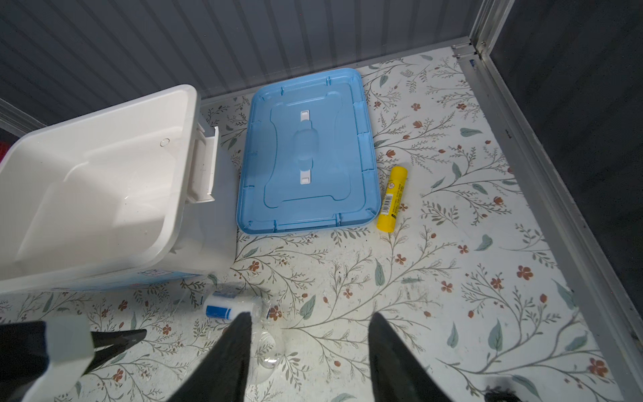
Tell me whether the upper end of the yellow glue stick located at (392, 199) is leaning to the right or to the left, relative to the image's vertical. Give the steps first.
Ends: upper (401, 166); lower (384, 231)
Result: right
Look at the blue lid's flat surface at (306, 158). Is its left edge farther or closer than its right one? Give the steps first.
Normal (right, down, forward): x=-0.18, y=-0.41, z=-0.89
Result: farther
